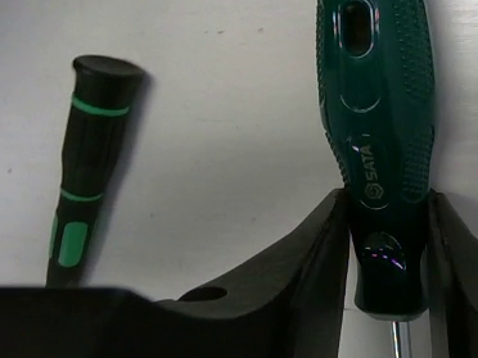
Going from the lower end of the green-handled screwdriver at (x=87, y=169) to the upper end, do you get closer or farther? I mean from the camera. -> Closer
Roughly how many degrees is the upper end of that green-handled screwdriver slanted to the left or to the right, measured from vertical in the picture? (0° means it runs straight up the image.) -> Right by 13 degrees
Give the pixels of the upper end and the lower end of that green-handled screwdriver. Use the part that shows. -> (x=112, y=57) and (x=61, y=286)
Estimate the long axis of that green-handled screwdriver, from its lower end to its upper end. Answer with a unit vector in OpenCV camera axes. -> (0.27, -0.82, -0.50)
